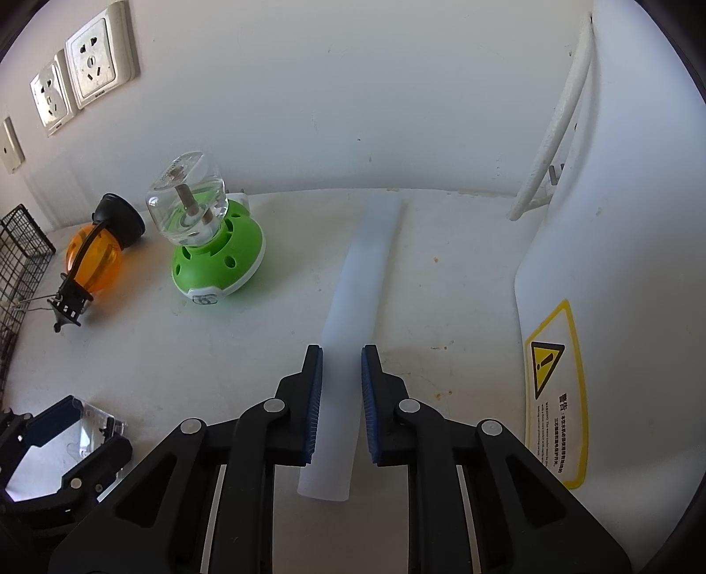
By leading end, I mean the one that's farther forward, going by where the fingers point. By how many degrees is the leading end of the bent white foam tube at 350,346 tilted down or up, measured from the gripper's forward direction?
up by 42 degrees
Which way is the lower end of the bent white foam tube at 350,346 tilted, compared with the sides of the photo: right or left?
left
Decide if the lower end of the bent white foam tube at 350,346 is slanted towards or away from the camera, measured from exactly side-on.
towards the camera
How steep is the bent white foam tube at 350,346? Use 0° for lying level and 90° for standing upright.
0 degrees
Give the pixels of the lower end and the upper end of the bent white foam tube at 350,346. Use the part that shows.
319,499 and 377,190
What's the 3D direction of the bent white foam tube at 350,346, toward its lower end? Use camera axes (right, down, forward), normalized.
x=-0.16, y=0.82, z=-0.55
